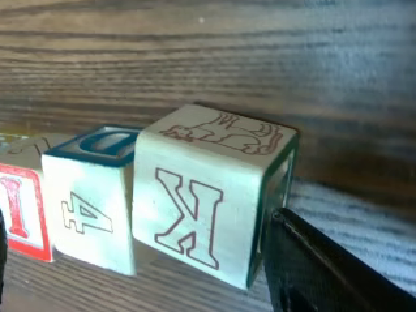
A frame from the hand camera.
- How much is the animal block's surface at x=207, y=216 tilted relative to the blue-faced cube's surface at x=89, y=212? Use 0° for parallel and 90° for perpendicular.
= 2 degrees
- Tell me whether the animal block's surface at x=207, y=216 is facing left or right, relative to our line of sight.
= left
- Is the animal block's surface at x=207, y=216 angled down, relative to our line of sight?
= yes
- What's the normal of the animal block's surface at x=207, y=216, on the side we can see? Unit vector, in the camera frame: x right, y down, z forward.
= x=-0.42, y=0.35, z=-0.83
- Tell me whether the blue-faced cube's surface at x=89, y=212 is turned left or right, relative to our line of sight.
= left
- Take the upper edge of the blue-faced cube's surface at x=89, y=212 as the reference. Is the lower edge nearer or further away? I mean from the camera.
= further away
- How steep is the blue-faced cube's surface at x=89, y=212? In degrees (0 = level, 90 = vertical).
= 2 degrees
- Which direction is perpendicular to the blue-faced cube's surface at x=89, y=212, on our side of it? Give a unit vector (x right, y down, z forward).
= x=-0.39, y=0.34, z=-0.85
